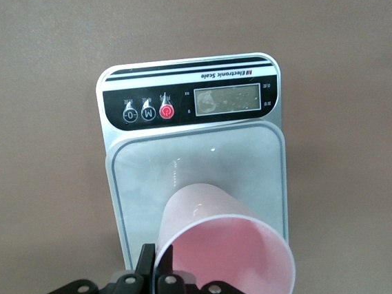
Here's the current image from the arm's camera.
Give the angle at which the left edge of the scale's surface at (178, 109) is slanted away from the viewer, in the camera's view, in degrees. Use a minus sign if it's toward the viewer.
-5

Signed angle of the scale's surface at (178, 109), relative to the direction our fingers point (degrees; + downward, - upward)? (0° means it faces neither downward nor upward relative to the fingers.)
8

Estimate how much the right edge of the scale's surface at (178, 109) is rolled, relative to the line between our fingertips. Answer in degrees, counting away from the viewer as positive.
4

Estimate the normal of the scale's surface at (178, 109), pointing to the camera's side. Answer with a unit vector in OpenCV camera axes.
(0.15, 0.17, -0.97)

